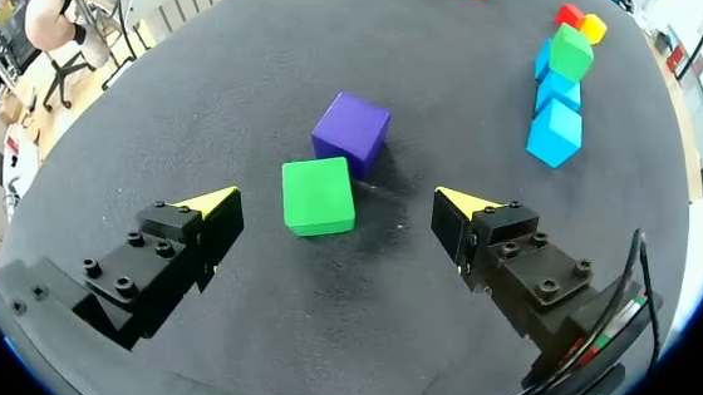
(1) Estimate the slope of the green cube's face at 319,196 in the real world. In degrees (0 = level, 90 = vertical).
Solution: 3°
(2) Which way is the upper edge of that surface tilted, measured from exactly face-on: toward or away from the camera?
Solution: away from the camera
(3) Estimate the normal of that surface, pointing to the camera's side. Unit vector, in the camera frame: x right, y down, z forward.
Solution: [0.02, -0.24, -0.97]
